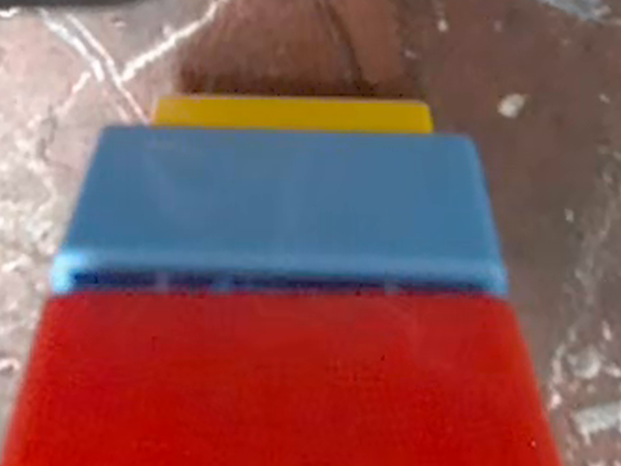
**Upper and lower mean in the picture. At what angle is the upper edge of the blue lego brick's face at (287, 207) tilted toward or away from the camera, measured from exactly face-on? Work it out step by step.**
Normal (right, down, forward): [0.02, -0.86, -0.50]
Result: 61° away

